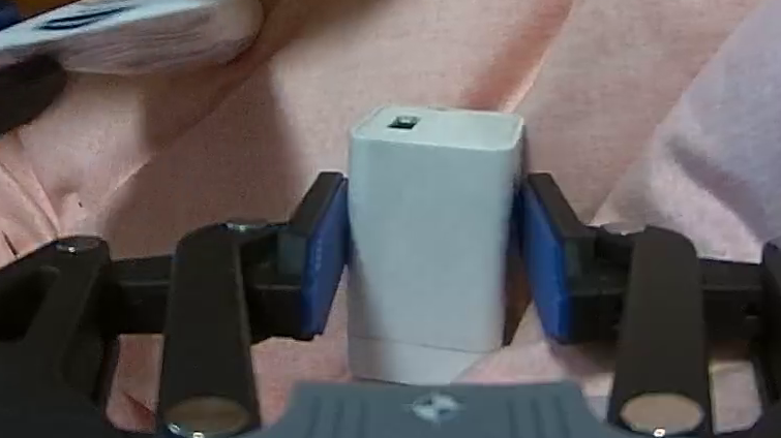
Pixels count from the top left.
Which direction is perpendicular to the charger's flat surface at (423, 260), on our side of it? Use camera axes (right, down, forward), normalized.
x=-0.29, y=0.28, z=-0.91

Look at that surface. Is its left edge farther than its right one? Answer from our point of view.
yes

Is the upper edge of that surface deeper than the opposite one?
no

